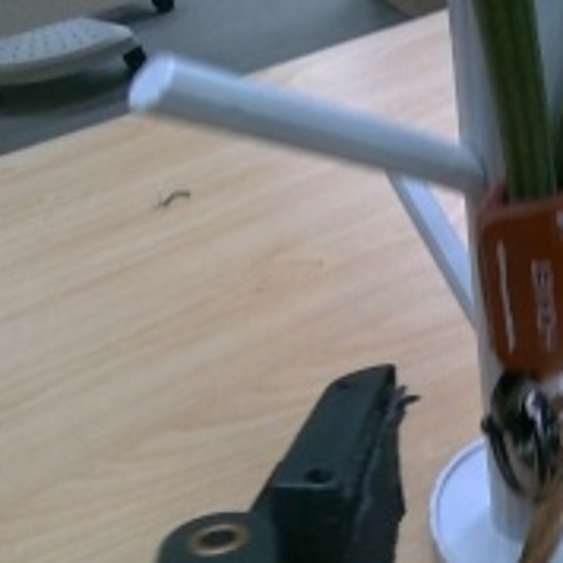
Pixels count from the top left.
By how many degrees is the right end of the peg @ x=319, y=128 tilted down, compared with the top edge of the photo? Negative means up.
15

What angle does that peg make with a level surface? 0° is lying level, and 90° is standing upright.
34°.

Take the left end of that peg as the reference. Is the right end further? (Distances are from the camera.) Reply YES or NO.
YES

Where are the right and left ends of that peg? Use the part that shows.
x=485, y=171 and x=129, y=78

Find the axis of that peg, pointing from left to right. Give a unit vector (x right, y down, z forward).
(0.85, 0.04, 0.53)

